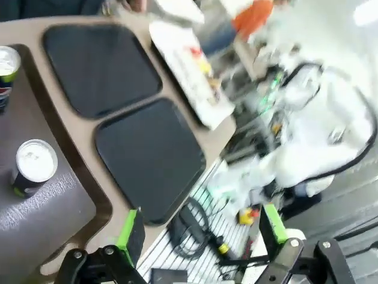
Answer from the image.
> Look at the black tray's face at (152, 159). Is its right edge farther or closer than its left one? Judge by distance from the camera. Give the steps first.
Normal (right, down, forward): (0.76, -0.35, -0.55)
Result: Farther
